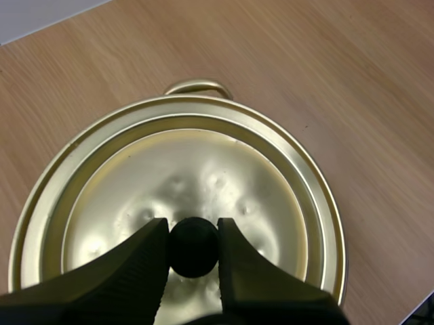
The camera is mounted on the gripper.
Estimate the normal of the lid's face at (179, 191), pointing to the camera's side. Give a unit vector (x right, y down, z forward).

x=0.10, y=-0.18, z=-0.98

